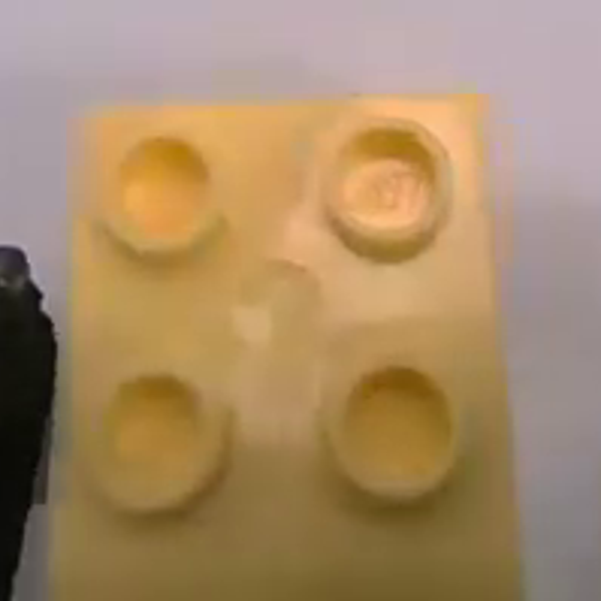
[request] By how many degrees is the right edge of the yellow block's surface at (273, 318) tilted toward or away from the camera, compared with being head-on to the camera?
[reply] Away by 3 degrees.
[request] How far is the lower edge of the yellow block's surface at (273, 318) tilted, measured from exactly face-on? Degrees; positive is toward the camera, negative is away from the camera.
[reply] 12
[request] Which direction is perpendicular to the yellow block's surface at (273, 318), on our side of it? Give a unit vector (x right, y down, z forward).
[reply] [0.07, -0.22, -0.97]
